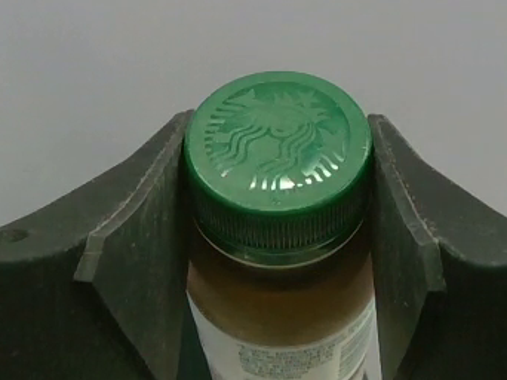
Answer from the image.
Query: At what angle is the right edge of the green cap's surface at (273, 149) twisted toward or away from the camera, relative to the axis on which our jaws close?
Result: 0°
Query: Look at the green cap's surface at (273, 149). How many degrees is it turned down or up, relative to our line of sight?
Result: 37° up
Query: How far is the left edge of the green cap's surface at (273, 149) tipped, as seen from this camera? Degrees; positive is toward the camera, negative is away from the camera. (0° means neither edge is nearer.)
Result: -4
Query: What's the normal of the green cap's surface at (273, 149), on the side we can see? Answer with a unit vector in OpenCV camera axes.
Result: (-0.08, -0.55, -0.83)
